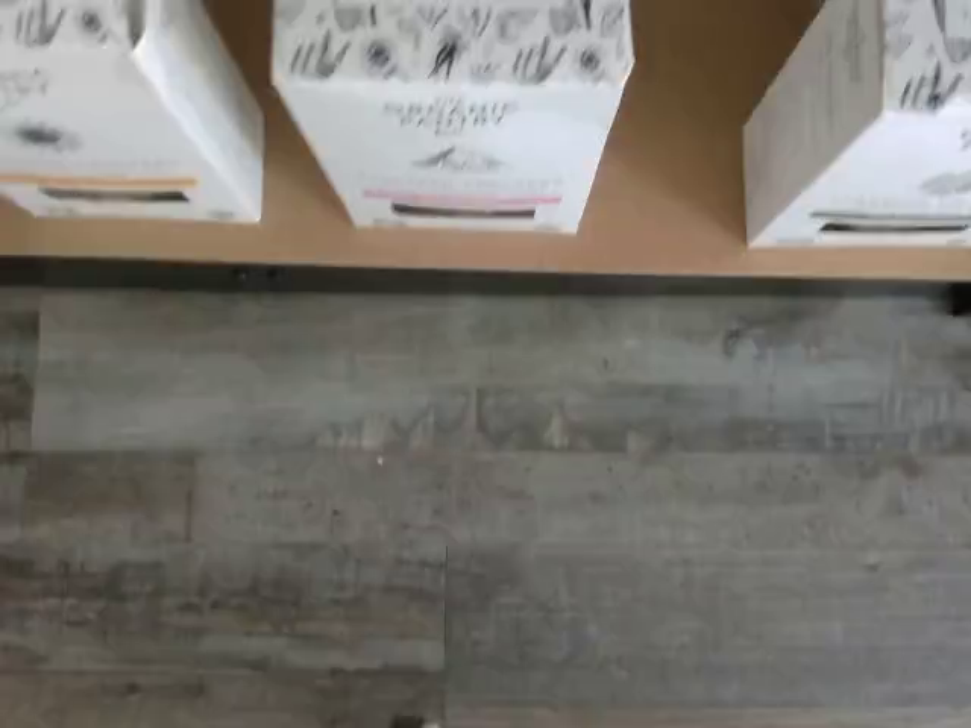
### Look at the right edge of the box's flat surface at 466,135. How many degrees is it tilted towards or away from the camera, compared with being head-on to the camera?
4 degrees towards

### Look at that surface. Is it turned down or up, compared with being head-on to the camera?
down

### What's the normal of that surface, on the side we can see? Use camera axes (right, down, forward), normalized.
[-0.02, 0.99, -0.14]

